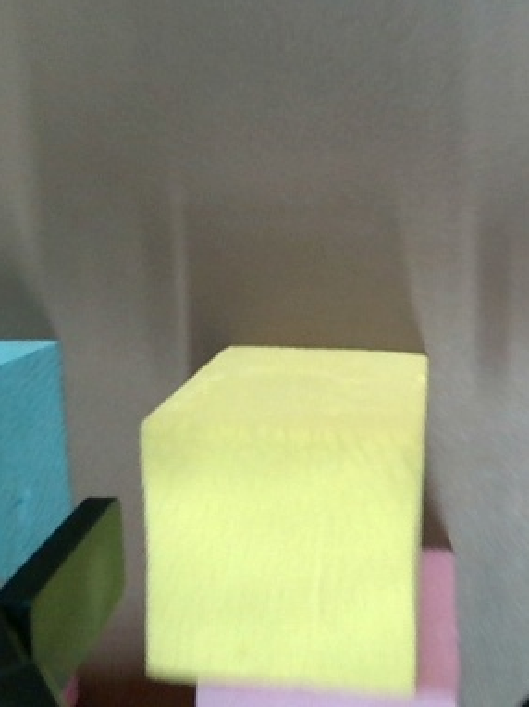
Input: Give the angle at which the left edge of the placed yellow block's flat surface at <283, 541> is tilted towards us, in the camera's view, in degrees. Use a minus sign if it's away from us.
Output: -11
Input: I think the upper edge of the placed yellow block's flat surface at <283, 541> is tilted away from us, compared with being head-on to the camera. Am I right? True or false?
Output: false
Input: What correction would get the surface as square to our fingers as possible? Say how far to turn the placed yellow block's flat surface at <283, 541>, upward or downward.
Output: turn it up by 1°
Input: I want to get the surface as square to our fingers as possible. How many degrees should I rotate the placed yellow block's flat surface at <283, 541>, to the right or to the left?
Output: turn it right by 3°
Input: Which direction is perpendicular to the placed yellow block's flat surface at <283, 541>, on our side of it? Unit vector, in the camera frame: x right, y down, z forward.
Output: [-0.20, 0.22, -0.95]
